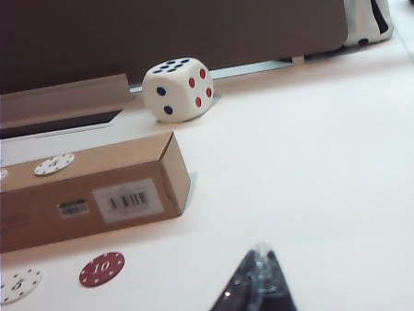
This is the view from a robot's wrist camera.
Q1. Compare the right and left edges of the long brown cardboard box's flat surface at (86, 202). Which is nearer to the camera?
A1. the right edge

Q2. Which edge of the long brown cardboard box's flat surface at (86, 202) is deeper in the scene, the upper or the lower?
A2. the lower edge

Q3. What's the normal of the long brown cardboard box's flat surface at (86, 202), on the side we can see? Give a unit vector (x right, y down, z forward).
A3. (-0.14, 0.46, -0.88)

